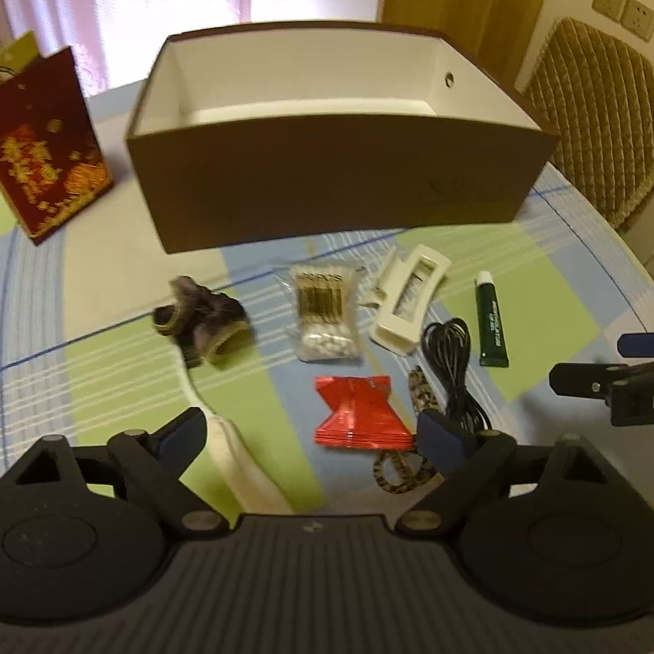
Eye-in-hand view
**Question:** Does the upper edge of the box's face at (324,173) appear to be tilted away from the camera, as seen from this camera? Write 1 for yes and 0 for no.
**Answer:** 0

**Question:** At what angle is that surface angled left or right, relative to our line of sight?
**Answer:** 15° right

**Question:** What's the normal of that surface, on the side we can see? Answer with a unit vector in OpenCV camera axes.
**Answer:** (0.20, 0.88, -0.43)

